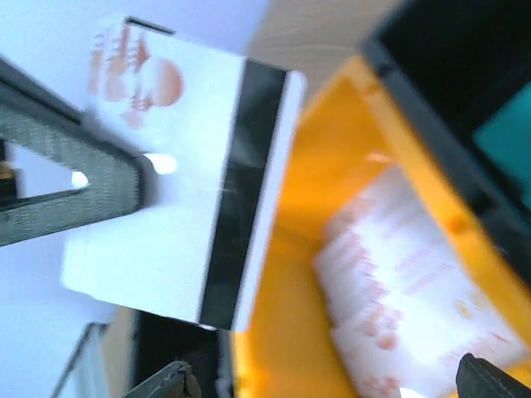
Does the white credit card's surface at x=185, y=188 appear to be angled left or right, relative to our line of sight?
Left
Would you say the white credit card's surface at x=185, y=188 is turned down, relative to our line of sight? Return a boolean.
True
